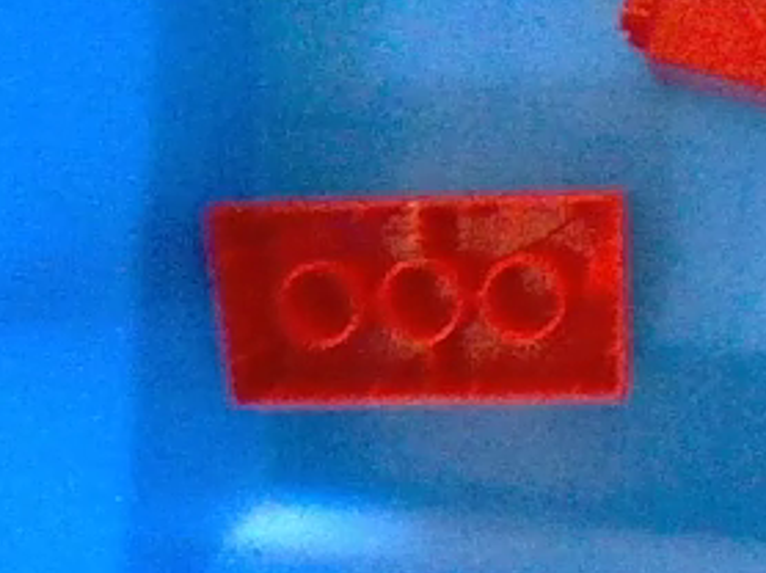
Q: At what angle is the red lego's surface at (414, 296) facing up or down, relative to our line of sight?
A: down by 6 degrees
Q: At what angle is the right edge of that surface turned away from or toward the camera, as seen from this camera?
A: toward by 13 degrees
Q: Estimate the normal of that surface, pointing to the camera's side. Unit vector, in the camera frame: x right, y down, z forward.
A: x=-0.26, y=0.10, z=-0.96
